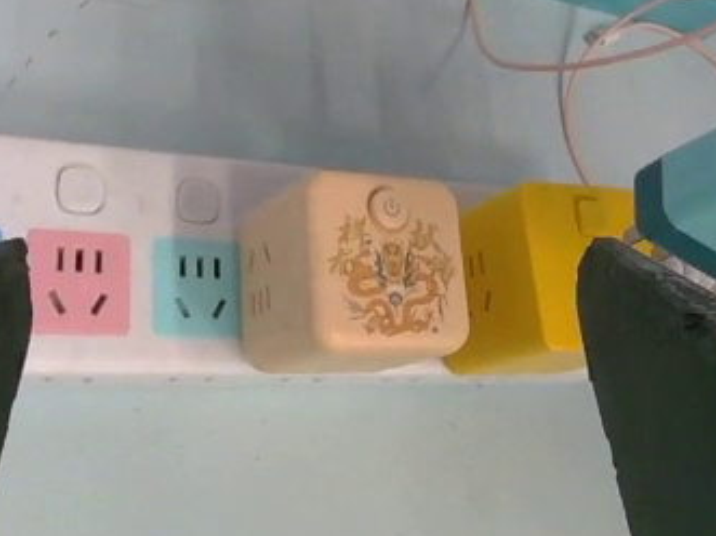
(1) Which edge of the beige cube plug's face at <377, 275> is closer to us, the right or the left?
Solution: the left edge
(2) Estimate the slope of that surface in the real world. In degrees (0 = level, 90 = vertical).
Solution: 2 degrees
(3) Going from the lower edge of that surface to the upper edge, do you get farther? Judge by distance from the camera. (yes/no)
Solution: yes
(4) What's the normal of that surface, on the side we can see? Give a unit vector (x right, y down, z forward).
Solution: [0.47, -0.21, -0.86]
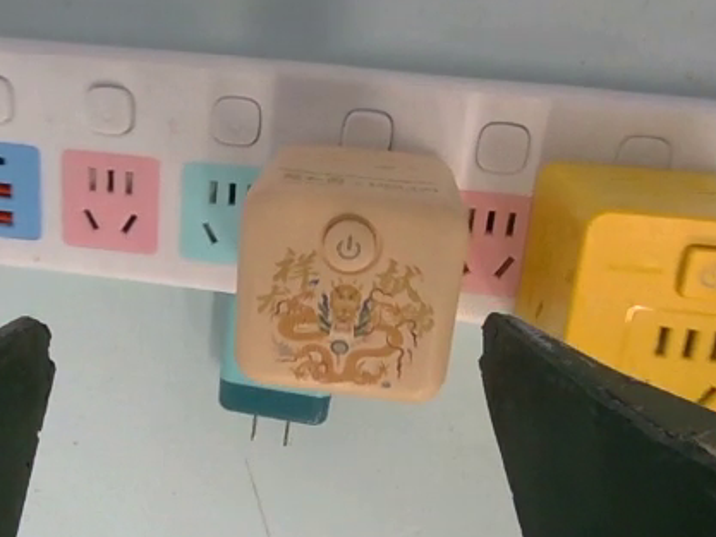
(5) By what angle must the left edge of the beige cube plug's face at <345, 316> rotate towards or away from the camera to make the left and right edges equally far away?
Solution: turn it 4 degrees towards the camera
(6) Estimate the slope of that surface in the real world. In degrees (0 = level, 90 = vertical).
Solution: 2 degrees
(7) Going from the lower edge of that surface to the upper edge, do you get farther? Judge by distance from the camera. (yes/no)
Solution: no
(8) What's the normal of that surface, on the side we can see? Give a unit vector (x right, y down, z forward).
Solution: [-0.04, 0.34, -0.94]
